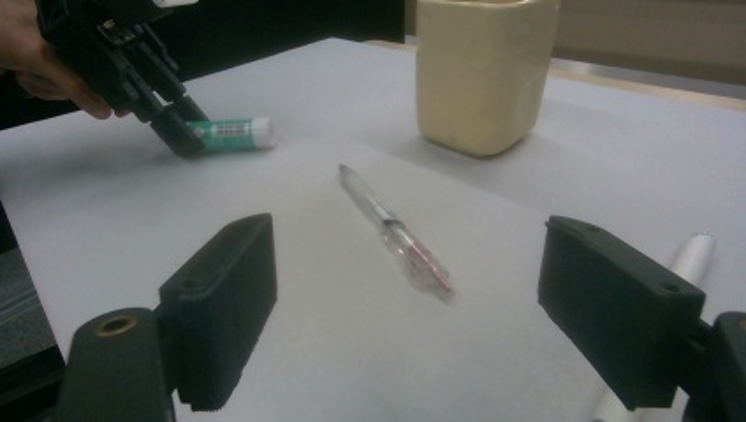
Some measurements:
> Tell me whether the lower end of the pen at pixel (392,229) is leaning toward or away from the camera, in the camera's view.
Toward the camera
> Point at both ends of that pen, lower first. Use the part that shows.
(446,293) and (339,167)
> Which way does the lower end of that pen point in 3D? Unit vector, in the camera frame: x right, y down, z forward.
(0.45, 0.54, -0.71)
